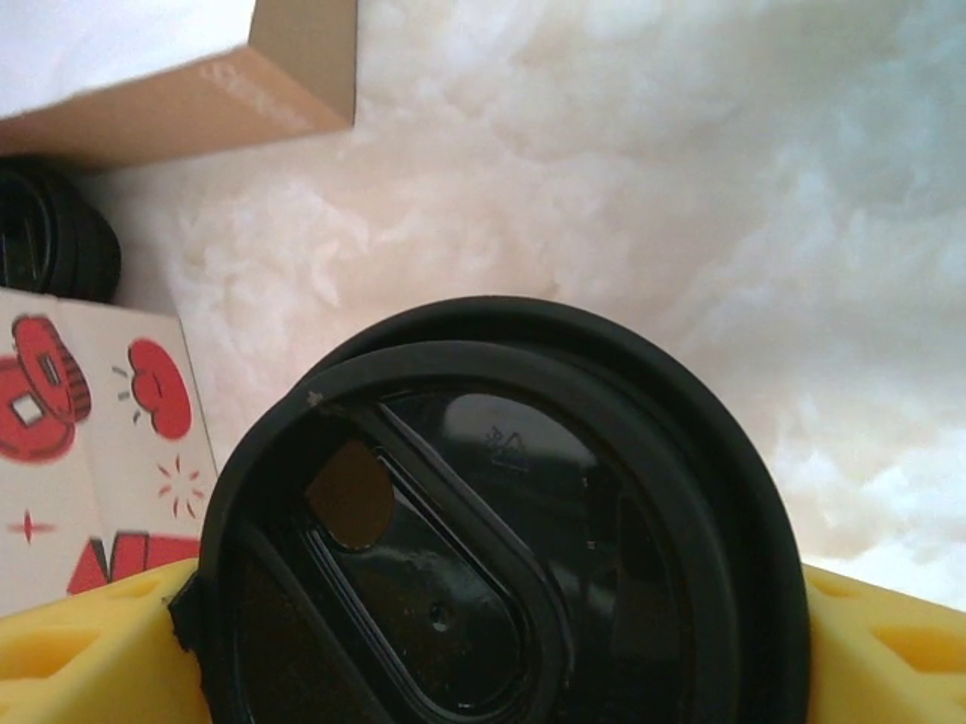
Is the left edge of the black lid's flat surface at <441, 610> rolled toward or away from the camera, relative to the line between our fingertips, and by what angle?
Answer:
21 degrees away
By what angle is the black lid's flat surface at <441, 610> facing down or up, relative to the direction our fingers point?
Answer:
32 degrees up
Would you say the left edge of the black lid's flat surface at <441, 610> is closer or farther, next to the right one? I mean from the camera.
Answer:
farther
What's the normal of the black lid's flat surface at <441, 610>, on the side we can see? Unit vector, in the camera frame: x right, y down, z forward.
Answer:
x=-0.35, y=-0.11, z=-0.93
